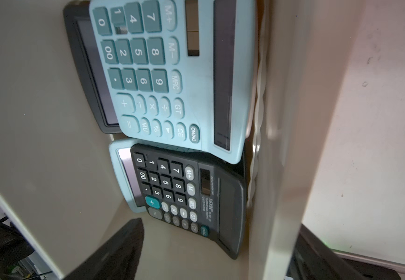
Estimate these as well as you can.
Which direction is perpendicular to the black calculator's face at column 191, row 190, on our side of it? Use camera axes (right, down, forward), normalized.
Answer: [-0.42, 0.40, -0.82]
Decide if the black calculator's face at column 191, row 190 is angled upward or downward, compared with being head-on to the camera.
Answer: Down.
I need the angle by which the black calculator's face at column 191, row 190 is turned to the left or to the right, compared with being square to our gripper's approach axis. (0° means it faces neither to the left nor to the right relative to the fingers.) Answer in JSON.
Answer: {"direction": "left", "degrees": 20}
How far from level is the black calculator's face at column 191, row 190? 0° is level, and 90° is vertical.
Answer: 8°.
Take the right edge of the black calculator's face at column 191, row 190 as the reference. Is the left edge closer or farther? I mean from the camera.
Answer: Farther.
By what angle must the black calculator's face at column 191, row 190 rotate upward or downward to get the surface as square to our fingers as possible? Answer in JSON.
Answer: {"turn": "down", "degrees": 1}
